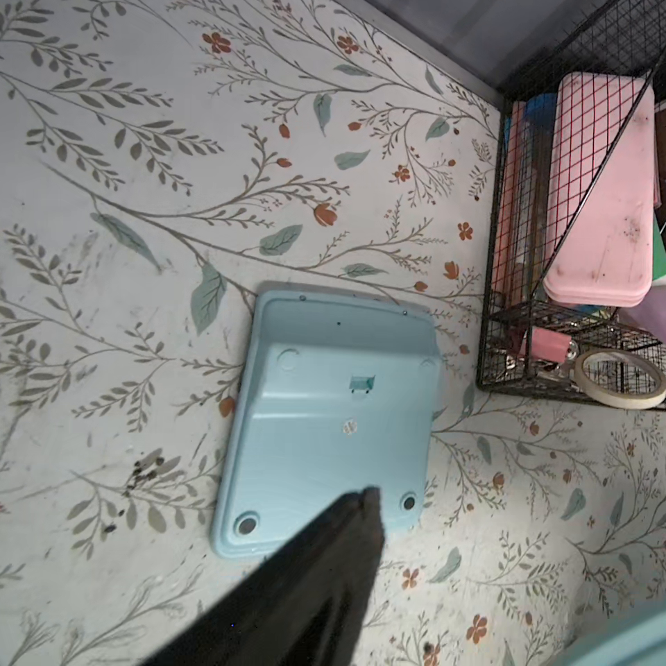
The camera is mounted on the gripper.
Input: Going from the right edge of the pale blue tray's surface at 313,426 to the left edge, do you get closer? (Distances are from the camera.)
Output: Yes
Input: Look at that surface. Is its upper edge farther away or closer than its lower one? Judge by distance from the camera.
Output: Closer
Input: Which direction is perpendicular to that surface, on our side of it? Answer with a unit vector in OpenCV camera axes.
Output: (0.28, 0.12, -0.95)
